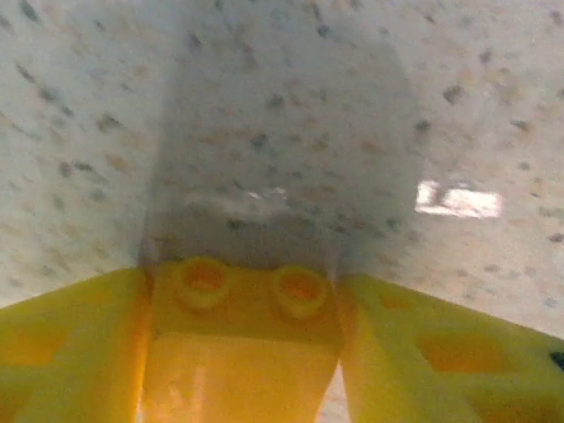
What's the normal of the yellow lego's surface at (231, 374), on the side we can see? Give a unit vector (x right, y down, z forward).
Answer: x=0.09, y=0.60, z=-0.79
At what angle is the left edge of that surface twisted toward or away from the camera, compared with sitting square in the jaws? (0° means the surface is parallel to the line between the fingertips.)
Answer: 2° toward
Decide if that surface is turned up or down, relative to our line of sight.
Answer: down
